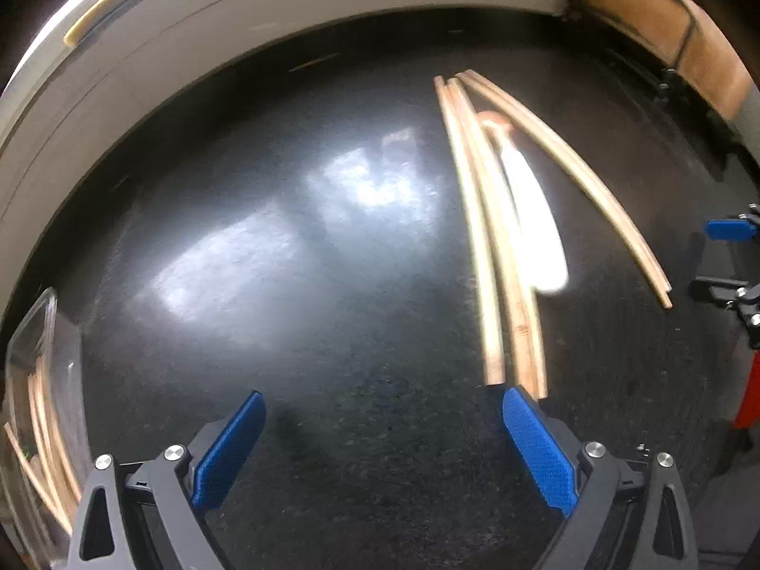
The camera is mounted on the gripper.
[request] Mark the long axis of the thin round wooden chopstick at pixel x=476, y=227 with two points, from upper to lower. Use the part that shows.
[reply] x=436, y=76 and x=494, y=384
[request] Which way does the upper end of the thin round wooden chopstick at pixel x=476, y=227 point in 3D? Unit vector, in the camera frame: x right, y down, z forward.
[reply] [0.00, -0.92, 0.39]
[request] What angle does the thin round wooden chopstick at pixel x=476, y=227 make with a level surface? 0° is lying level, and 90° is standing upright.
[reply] 0 degrees
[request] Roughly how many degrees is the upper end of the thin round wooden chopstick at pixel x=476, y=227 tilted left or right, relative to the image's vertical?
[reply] Left by 11 degrees
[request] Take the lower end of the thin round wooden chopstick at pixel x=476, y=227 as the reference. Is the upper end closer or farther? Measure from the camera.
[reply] Farther
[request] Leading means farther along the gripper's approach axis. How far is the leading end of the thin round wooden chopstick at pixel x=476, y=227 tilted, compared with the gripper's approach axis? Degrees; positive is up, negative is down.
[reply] 57
